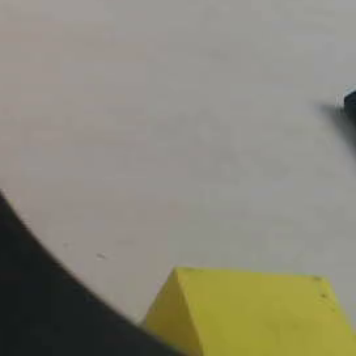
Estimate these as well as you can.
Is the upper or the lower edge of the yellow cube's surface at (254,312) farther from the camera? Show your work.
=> Normal (right, down, forward): [0.31, -0.67, -0.67]
Result: upper
